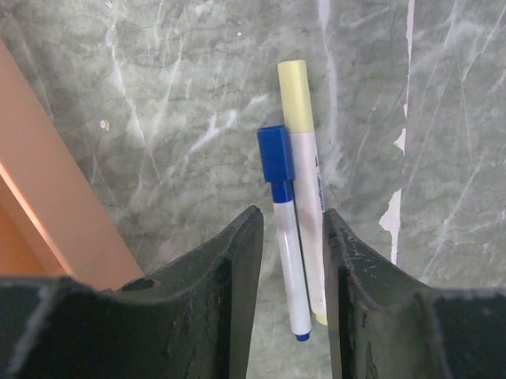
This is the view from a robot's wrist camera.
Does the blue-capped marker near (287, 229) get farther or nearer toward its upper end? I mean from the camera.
Nearer

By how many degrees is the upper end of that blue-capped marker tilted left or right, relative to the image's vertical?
Left by 9 degrees

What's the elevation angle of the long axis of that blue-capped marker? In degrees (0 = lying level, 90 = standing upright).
4 degrees

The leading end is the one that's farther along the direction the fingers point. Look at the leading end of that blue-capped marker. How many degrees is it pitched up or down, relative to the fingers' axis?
Up by 54 degrees

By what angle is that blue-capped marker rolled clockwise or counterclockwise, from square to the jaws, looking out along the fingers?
Counterclockwise by 10 degrees

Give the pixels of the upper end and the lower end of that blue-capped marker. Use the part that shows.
(270, 126) and (305, 340)

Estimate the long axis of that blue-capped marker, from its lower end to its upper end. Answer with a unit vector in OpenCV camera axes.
(-0.17, -0.94, -0.29)

